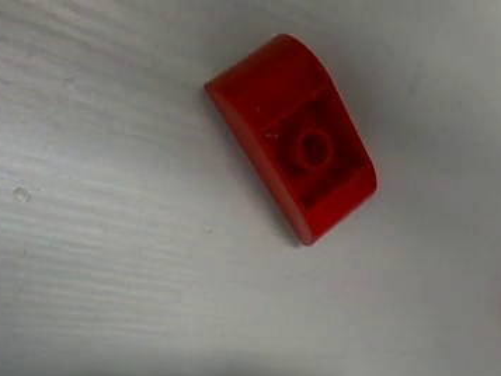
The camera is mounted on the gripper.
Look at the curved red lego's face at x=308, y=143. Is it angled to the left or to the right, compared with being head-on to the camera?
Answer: right
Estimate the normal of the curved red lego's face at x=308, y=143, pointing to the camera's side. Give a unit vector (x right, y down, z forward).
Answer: [0.37, 0.05, -0.93]
